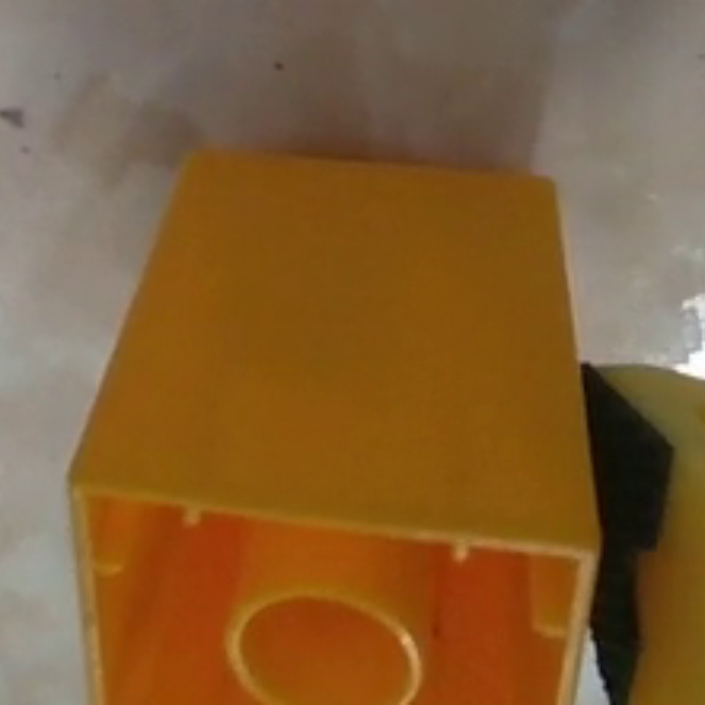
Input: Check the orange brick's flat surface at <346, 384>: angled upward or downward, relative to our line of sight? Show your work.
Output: Normal (right, down, forward): [0.05, -0.76, -0.65]
Result: Up
